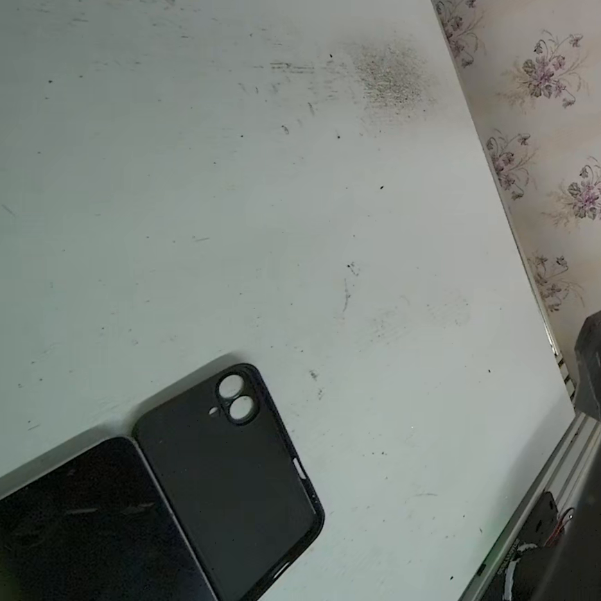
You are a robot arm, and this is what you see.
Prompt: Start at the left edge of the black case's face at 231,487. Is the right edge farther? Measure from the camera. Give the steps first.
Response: Normal (right, down, forward): (0.55, -0.18, -0.82)
Result: Yes

